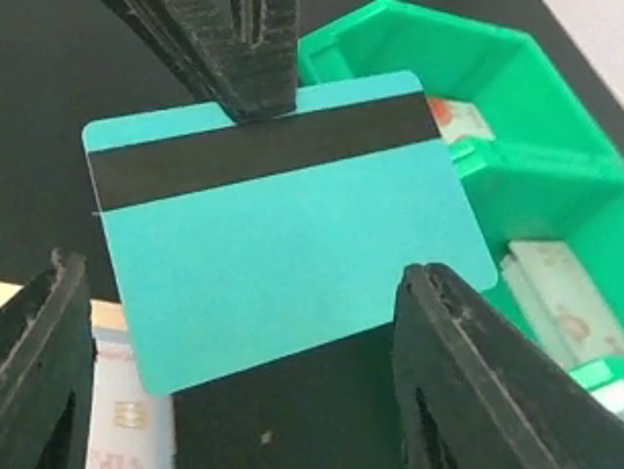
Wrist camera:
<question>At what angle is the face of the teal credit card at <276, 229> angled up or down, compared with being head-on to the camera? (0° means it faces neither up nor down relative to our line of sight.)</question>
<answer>Up by 14°.</answer>
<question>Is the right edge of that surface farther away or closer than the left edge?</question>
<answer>Farther away.</answer>
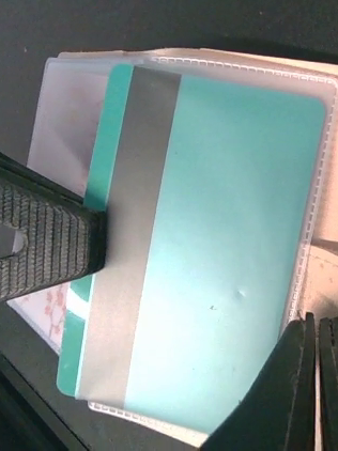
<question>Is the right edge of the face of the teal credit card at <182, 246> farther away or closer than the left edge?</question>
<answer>Closer.</answer>
